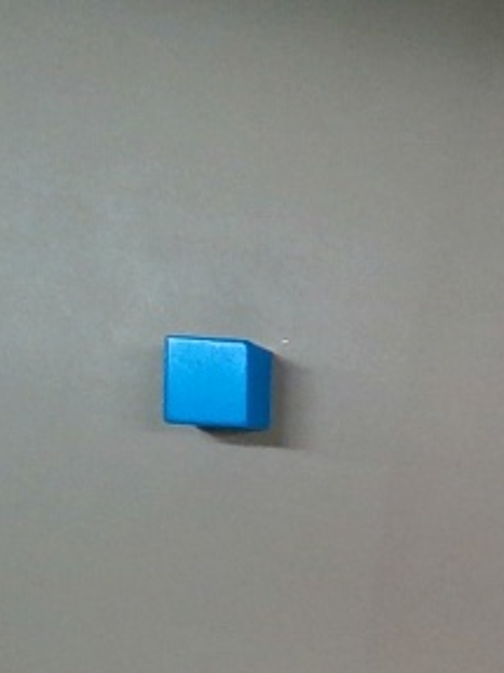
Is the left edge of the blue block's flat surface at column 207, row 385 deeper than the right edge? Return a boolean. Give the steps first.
Normal (right, down, forward): x=-0.24, y=-0.14, z=-0.96
Result: true
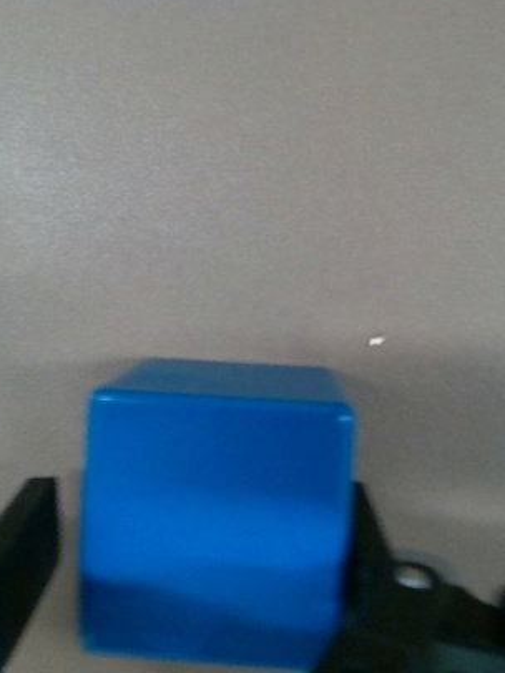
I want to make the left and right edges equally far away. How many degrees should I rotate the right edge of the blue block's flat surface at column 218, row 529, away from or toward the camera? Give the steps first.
Normal (right, down, forward): x=-0.04, y=0.11, z=-0.99
Result: turn it 6 deg away from the camera
